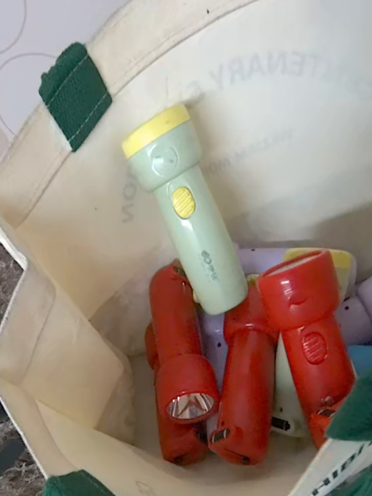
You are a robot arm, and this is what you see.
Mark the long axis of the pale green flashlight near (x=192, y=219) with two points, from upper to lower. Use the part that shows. (x=152, y=118) and (x=228, y=310)
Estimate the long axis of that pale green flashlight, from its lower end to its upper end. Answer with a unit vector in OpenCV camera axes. [-0.43, -0.89, -0.14]
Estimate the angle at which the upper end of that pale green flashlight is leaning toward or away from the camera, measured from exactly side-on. 6 degrees toward.
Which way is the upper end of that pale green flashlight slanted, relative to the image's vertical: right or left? Left.
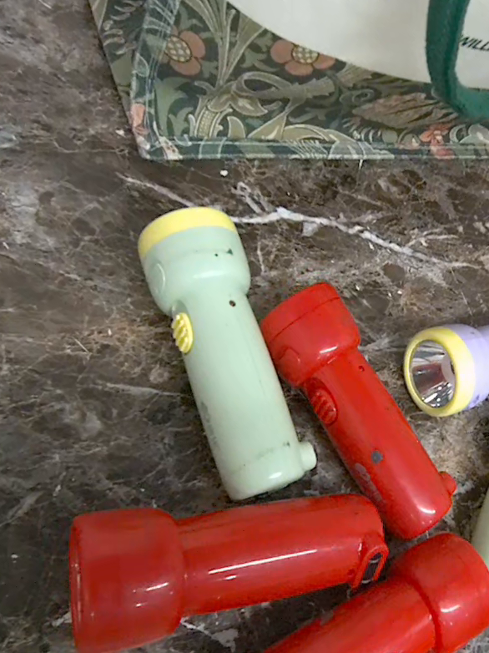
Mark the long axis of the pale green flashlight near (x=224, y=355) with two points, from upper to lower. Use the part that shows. (x=181, y=209) and (x=264, y=493)
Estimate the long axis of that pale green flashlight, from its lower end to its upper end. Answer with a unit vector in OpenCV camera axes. [-0.28, -0.92, 0.29]
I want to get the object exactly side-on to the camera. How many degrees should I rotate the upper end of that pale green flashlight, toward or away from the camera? Turn it 15 degrees toward the camera.
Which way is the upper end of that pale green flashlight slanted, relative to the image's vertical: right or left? Left.
